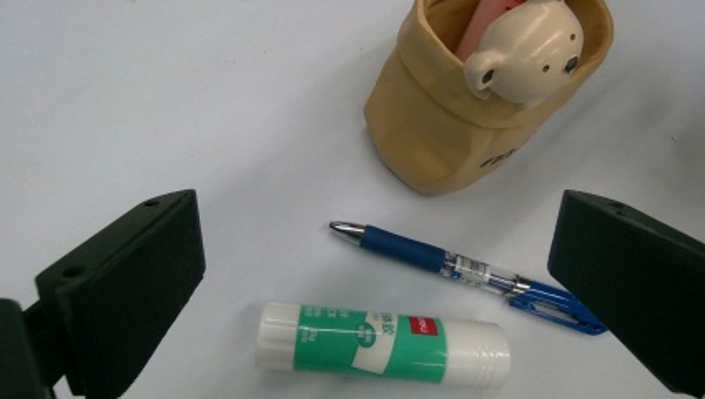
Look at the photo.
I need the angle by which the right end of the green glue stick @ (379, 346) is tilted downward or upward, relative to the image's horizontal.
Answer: 6 degrees down
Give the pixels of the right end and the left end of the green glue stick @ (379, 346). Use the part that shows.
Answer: (509, 358) and (258, 333)
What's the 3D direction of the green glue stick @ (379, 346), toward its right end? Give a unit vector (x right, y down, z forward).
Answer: x=0.99, y=0.13, z=0.06
